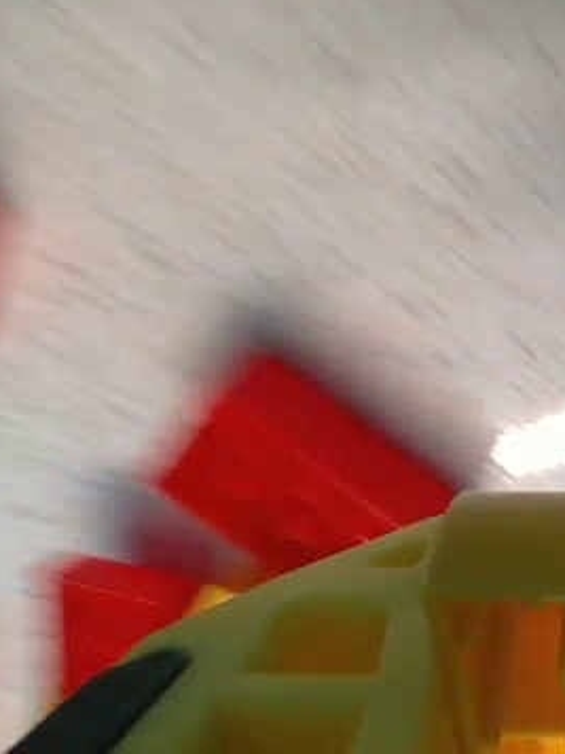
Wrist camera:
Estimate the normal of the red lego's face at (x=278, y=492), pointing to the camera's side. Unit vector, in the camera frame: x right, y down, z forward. (-0.47, 0.43, -0.77)
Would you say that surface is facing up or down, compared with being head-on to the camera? down
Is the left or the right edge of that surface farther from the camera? the left edge
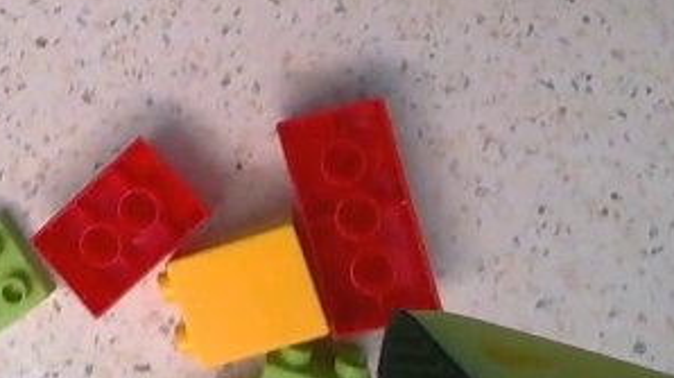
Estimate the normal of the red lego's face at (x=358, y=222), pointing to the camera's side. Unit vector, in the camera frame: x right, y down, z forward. (0.03, 0.11, -0.99)
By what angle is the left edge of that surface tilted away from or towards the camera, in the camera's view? towards the camera by 3°
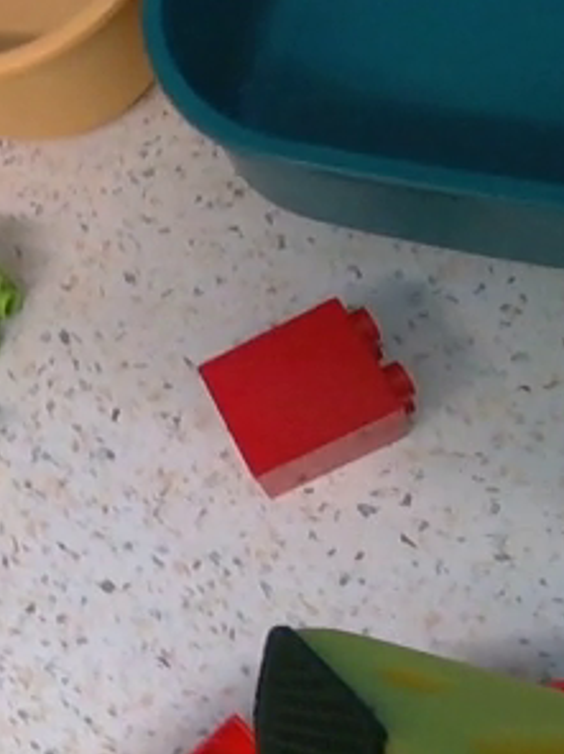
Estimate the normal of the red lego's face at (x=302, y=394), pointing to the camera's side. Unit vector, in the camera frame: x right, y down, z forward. (-0.11, -0.26, -0.96)
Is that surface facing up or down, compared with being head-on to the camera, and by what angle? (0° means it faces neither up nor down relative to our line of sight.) up by 14°
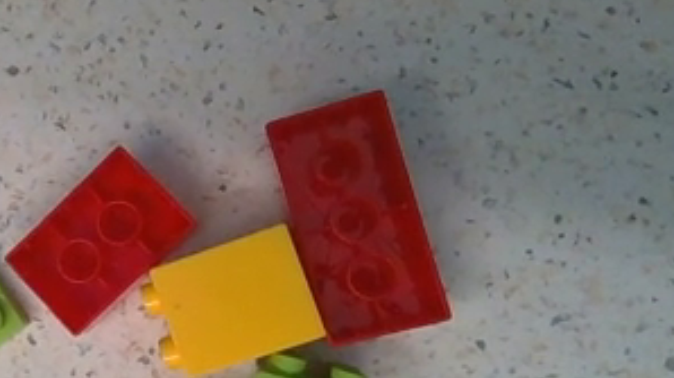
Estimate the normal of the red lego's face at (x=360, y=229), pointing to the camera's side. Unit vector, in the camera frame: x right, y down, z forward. (0.02, -0.10, -0.99)
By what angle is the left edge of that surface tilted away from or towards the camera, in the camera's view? towards the camera by 3°
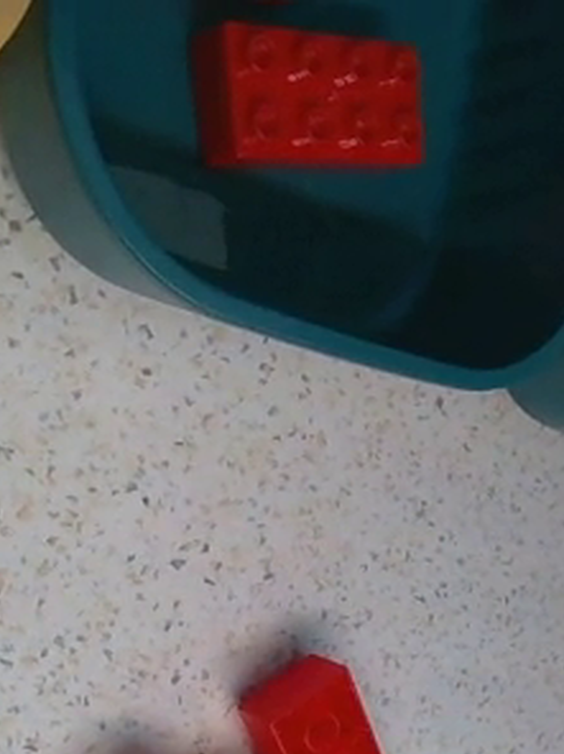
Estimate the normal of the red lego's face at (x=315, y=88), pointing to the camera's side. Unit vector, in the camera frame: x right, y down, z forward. (0.53, 0.00, -0.85)
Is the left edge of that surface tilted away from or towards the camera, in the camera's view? towards the camera
